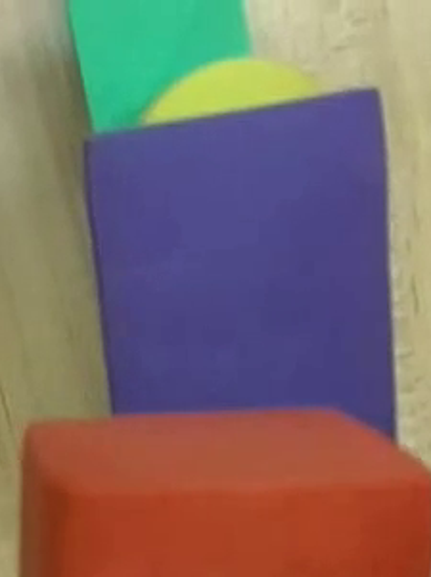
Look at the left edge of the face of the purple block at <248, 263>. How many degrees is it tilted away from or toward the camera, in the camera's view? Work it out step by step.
Normal (right, down, forward): x=0.06, y=0.09, z=-0.99
Result: 5 degrees toward.
